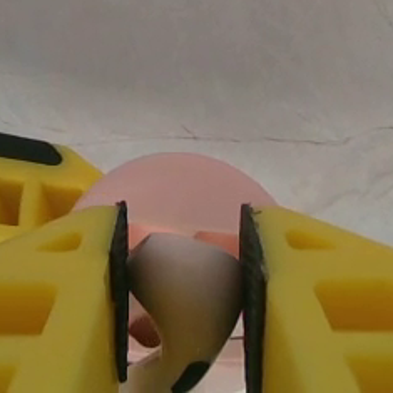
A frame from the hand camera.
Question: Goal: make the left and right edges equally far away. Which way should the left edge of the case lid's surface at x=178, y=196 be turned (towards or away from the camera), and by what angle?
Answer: turn it 3° away from the camera

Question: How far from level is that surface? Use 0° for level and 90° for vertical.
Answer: 51°

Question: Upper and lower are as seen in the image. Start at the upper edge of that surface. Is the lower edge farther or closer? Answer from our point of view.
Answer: closer

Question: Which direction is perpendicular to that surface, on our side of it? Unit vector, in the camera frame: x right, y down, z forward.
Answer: x=0.05, y=-0.65, z=-0.76

